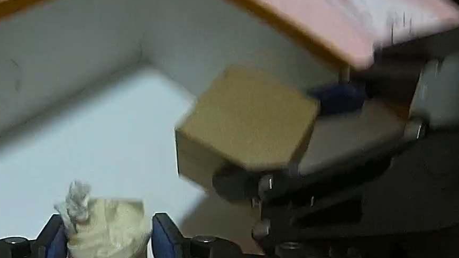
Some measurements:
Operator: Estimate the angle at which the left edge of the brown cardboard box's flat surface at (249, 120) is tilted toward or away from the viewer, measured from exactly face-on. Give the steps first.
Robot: Normal (right, down, forward): [0.04, -0.56, -0.83]
Result: 6° toward
